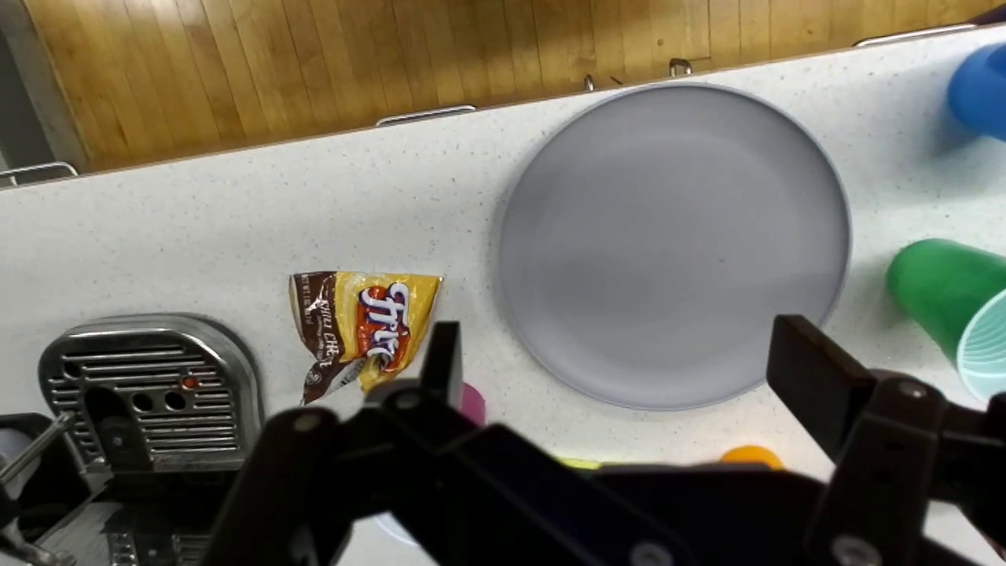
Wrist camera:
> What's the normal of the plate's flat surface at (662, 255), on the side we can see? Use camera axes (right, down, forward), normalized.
[-0.11, 0.34, -0.93]
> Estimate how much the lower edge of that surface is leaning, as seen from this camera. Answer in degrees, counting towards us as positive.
-17
